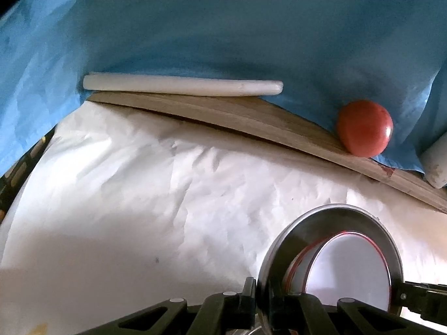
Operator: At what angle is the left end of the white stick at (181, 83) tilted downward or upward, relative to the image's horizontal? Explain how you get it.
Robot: Ends: left (82, 87); right (280, 96)
Result: 3° up
